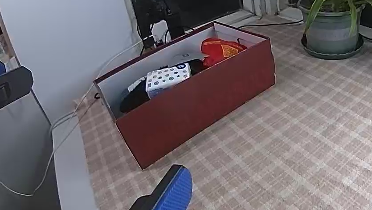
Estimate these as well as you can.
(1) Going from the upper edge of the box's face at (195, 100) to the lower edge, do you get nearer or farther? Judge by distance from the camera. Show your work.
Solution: Normal (right, down, forward): [0.47, 0.39, -0.79]
Result: Farther
